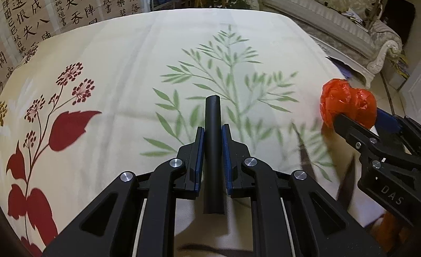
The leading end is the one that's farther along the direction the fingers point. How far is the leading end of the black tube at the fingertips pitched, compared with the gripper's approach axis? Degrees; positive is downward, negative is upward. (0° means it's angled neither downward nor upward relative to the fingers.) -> -34
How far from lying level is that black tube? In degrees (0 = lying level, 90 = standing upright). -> 0 degrees.
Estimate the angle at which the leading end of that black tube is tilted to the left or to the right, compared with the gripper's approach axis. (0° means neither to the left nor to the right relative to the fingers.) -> 0 degrees.
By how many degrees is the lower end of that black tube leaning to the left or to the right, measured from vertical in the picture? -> 0 degrees.
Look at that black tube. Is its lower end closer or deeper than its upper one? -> Closer.
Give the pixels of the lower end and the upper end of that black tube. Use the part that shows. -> (x=213, y=214) and (x=213, y=95)
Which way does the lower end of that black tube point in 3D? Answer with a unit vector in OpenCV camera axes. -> x=0.00, y=0.89, z=-0.46
